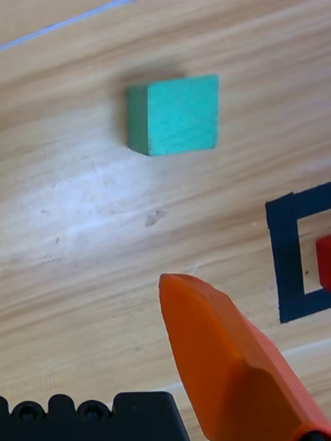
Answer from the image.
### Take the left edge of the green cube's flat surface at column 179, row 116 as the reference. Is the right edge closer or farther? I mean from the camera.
Farther

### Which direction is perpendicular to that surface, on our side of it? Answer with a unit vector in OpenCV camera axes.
[0.34, 0.23, -0.91]

